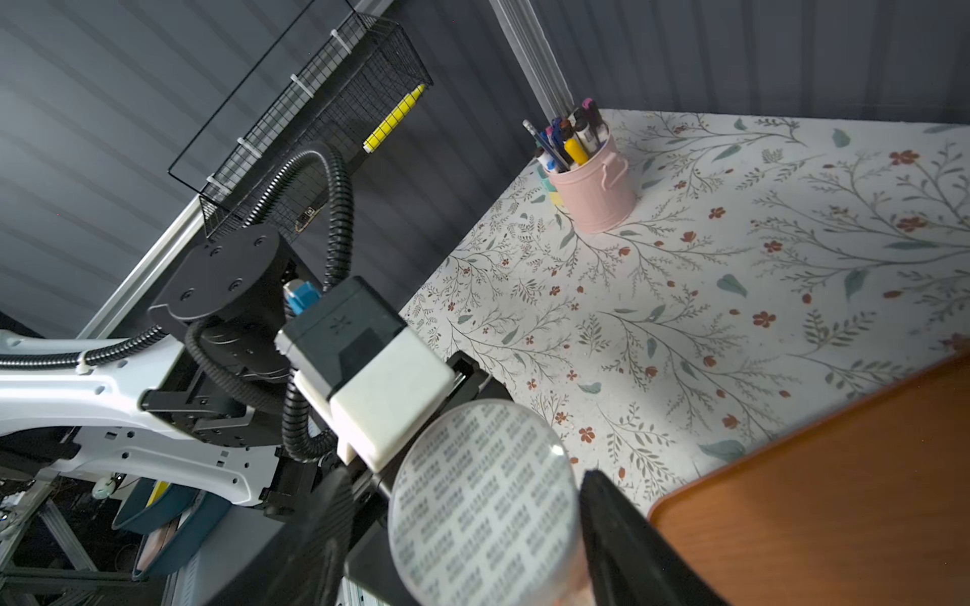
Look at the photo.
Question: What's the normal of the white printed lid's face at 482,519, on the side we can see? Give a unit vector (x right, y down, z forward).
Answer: x=-0.07, y=-0.57, z=-0.82

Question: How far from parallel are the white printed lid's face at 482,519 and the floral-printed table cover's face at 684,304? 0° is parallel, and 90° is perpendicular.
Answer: 31°.

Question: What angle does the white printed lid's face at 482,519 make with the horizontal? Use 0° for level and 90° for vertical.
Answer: 31°.

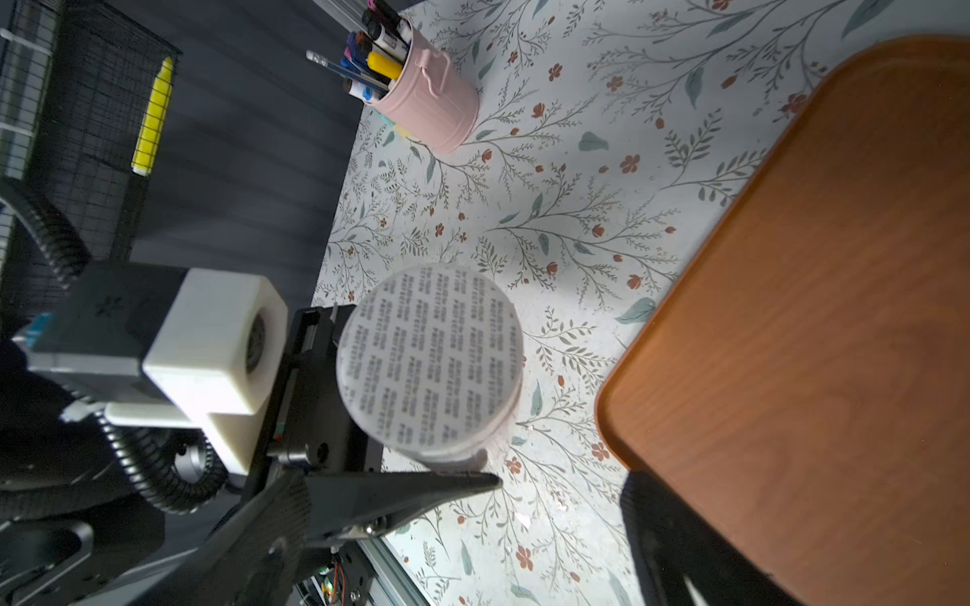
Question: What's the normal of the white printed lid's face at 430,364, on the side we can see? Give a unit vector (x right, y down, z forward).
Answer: x=-0.01, y=-0.47, z=-0.88

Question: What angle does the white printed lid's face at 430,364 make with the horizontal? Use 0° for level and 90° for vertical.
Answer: 40°.

